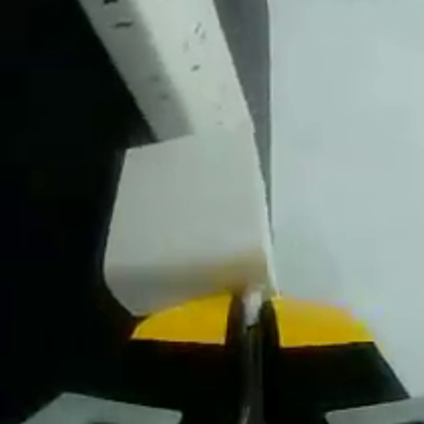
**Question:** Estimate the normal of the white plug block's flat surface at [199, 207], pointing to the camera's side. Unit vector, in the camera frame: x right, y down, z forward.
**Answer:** (-0.25, -0.57, -0.78)

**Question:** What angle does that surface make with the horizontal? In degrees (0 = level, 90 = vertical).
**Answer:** 90 deg

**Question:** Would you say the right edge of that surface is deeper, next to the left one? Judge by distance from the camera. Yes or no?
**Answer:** No

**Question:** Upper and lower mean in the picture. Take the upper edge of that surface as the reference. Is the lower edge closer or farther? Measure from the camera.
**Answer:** Closer

